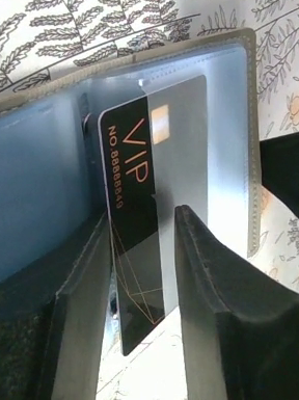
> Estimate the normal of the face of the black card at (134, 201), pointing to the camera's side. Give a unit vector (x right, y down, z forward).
[0.73, 0.27, -0.63]
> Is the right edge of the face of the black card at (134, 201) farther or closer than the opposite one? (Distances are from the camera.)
Farther.
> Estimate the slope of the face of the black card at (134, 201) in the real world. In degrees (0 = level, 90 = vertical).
4 degrees.
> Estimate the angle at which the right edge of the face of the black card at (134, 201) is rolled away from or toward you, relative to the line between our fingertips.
Away by 47 degrees.
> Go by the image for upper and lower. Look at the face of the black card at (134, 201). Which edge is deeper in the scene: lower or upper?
Lower.
